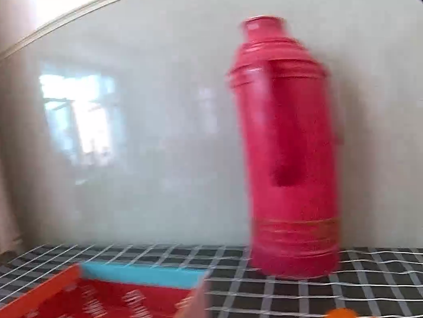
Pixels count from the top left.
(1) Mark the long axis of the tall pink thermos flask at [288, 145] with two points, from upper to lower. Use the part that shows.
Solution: [259, 16] and [292, 277]
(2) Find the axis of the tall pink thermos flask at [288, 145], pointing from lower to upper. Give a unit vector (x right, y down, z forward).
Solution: [-0.13, -0.99, -0.08]
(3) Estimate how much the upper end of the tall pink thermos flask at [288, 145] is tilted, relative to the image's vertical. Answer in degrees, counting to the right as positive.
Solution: -7
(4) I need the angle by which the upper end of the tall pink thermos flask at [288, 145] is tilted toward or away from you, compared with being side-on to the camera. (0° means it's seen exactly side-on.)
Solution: 4° toward
